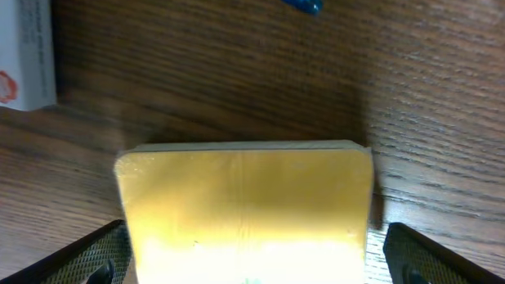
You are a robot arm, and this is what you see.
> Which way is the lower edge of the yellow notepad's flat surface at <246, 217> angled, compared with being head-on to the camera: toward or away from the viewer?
away
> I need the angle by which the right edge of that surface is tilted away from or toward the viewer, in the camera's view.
2 degrees toward
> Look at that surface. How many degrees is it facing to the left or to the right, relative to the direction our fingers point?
1 degree right
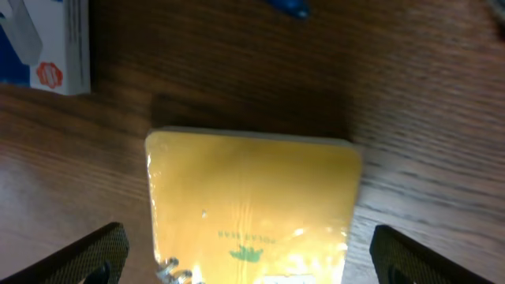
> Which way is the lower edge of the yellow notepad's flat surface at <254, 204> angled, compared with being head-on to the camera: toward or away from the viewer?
away
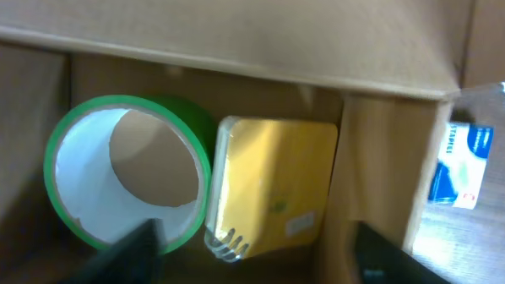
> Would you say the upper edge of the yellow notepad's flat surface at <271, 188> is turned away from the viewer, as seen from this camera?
no
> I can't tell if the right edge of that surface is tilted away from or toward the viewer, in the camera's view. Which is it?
away
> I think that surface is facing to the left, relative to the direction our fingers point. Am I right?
no
